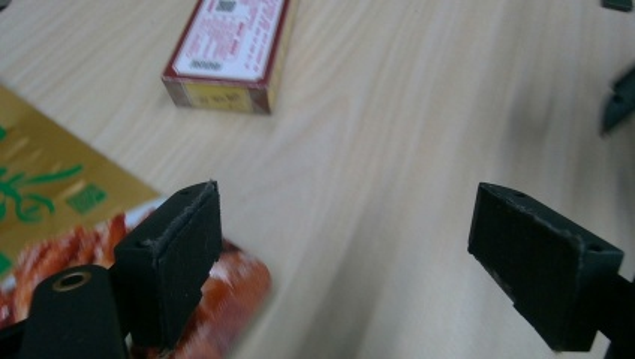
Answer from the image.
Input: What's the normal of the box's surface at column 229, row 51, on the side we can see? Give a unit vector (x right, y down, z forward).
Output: [0.04, -0.47, -0.88]
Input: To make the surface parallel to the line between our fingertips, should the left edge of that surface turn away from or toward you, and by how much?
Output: Turn it away from me by 2°.
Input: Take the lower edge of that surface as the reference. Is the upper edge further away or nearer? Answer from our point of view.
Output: Further away.
